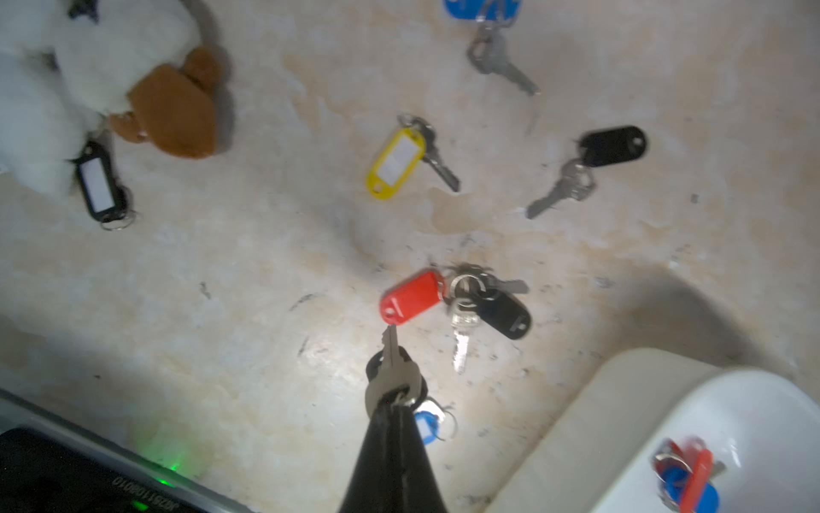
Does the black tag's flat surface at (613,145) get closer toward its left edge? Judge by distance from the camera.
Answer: Yep.
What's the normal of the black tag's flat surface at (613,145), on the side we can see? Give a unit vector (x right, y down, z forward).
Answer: [0.13, 0.07, -0.99]
